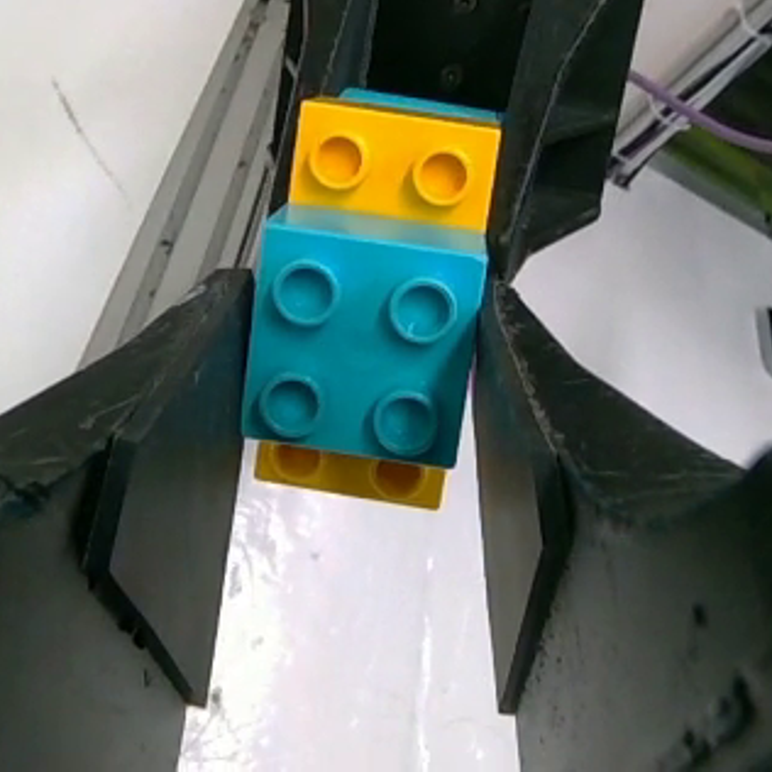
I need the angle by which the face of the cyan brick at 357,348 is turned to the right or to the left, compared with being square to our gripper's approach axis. 1° to the left.
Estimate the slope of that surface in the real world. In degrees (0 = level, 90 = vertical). 59°.
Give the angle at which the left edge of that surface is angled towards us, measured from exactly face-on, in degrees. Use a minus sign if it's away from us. -4
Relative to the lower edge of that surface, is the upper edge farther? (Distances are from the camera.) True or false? False.
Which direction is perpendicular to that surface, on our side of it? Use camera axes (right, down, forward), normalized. [-0.04, 0.35, -0.94]
